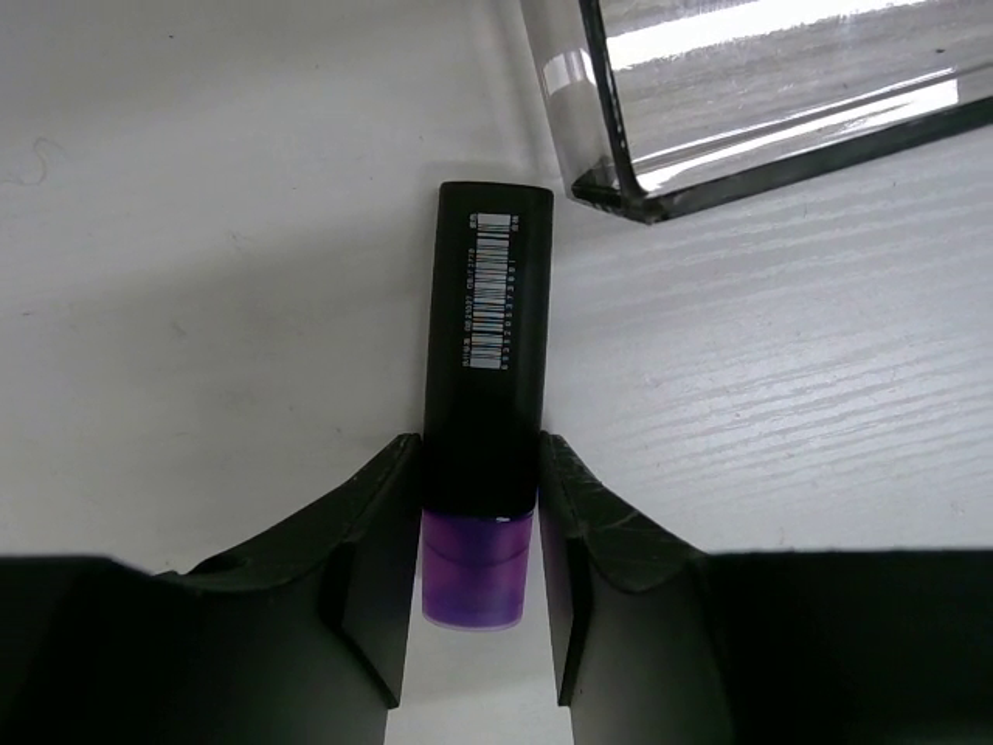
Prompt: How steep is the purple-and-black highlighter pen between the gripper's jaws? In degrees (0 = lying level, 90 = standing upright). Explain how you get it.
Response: Ends: upper (500, 183); lower (467, 629)
Axis, lower to upper (right, down, forward): (0.08, -0.98, -0.20)
Up: (-0.01, 0.29, -0.96)
Result: 5 degrees

